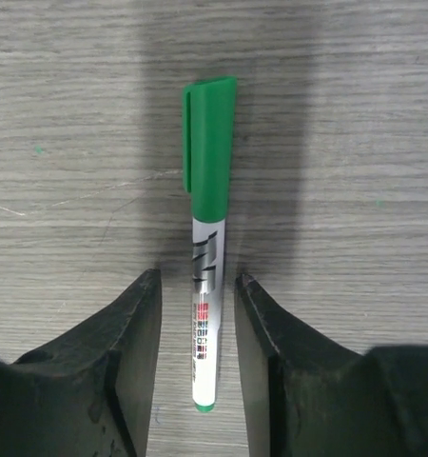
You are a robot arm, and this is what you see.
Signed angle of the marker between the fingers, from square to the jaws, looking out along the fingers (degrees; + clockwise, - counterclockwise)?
0
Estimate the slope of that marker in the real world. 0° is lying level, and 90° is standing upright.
2 deg
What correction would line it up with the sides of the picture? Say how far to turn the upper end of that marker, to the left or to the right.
turn it to the left by 1 deg
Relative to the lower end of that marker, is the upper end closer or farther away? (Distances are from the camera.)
closer
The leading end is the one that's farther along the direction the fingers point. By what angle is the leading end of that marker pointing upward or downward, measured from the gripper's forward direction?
upward by 72 deg
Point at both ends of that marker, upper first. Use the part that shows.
x=209, y=77 and x=205, y=411
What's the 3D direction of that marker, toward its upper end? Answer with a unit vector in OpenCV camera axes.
(0.02, -0.85, -0.52)
